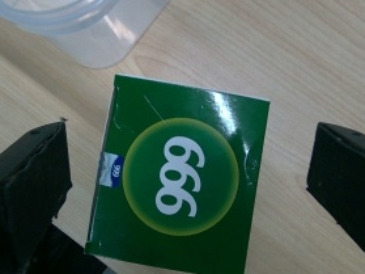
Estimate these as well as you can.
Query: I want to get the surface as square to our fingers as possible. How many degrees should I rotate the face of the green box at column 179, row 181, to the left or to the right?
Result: 0 degrees.
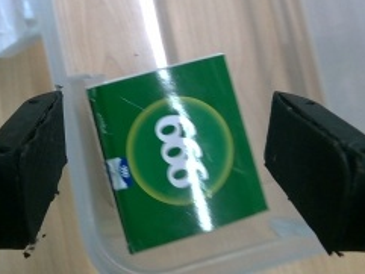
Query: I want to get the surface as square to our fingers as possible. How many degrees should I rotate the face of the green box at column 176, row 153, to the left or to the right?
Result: Turn it 6 degrees to the left.
